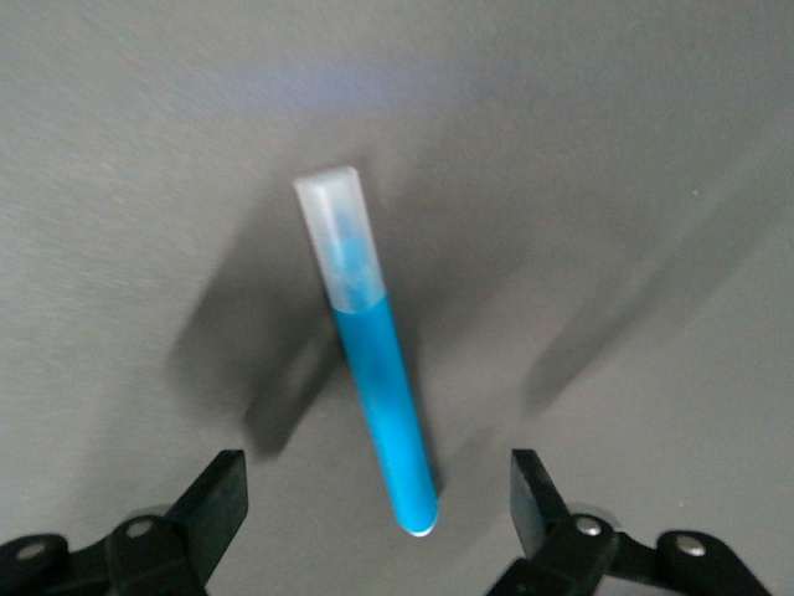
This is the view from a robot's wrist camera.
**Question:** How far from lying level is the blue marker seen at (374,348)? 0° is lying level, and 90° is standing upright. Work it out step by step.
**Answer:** Ends: lower (425,535); upper (326,171)
Axis, upper to lower (right, down, forward): [0.20, 0.88, 0.44]
Up: [0.20, 0.42, -0.88]
Result: 2°.

